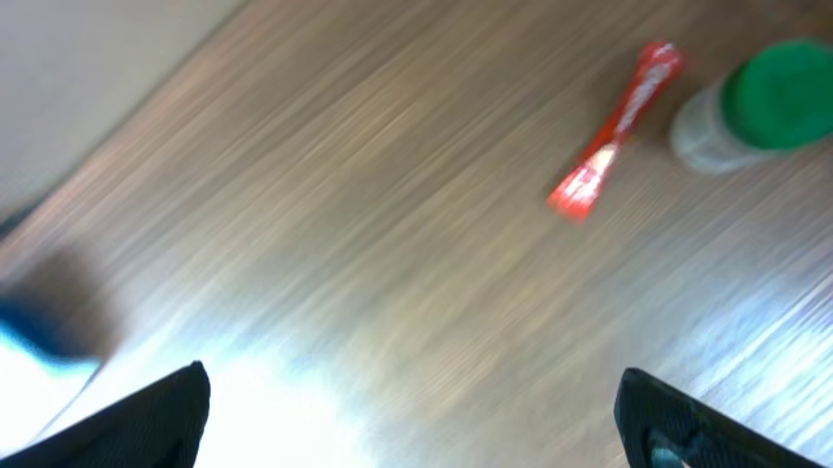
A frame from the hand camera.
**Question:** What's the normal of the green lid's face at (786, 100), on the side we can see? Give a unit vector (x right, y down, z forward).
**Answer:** x=-0.24, y=0.01, z=-0.97

